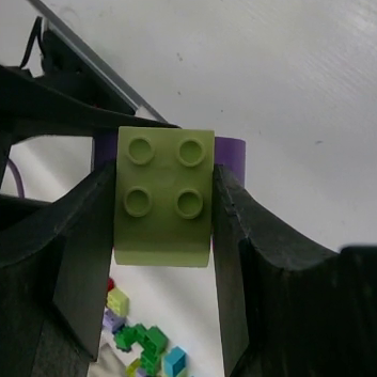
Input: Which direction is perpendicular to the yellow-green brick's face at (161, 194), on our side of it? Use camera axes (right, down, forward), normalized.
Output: (0.01, 0.04, -1.00)
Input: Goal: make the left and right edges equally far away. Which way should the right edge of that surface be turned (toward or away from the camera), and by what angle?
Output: Turn it away from the camera by 3°
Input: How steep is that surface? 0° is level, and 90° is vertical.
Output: 54°
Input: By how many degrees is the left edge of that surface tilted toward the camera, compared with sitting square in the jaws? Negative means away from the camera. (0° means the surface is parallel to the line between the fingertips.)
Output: 0
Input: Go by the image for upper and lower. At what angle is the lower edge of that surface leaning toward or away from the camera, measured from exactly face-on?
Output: Away by 3°
